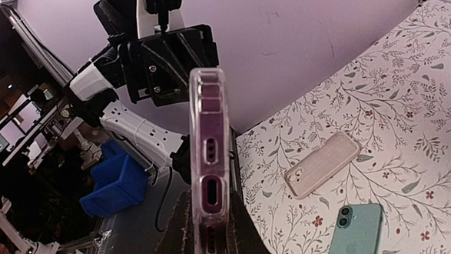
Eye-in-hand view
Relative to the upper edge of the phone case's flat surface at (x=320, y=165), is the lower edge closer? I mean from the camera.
Yes
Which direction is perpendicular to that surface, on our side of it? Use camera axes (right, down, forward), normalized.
(-0.60, -0.63, -0.49)
